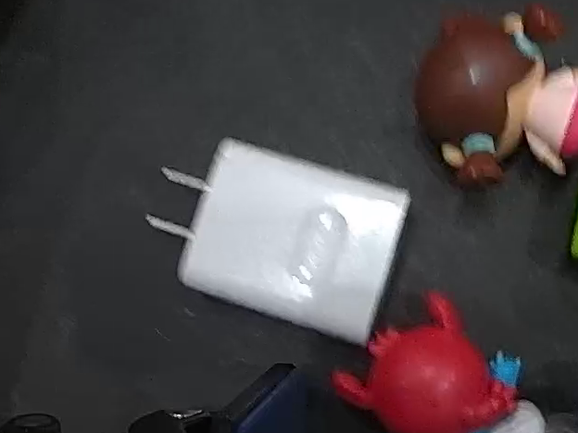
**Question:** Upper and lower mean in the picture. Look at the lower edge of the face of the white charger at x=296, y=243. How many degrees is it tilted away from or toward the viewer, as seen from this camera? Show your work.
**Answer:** Normal (right, down, forward): [-0.14, -0.17, -0.98]
Result: 8 degrees toward.

